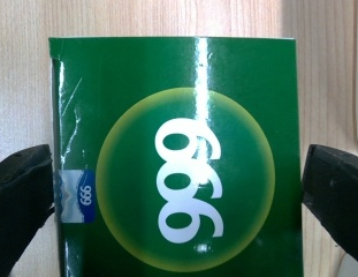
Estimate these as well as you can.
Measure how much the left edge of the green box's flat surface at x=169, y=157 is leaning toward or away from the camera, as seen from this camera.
toward by 8 deg
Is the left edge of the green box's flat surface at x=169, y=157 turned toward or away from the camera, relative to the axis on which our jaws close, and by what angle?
toward by 4 deg
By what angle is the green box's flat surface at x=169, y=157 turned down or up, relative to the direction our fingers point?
up by 18 deg
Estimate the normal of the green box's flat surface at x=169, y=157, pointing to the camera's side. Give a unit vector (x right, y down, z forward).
[0.17, 0.00, -0.99]
